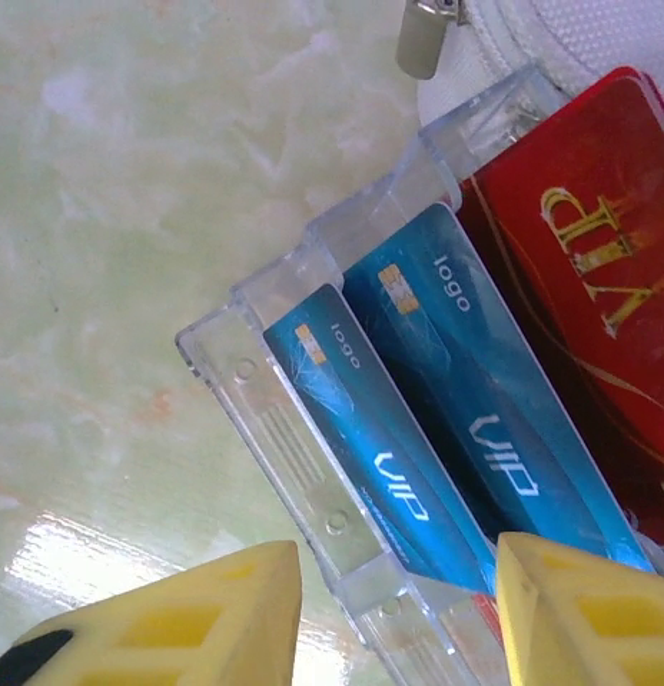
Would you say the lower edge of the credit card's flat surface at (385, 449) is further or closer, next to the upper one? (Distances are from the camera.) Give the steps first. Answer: Normal (right, down, forward): x=-0.75, y=0.47, z=-0.46
Result: Further.
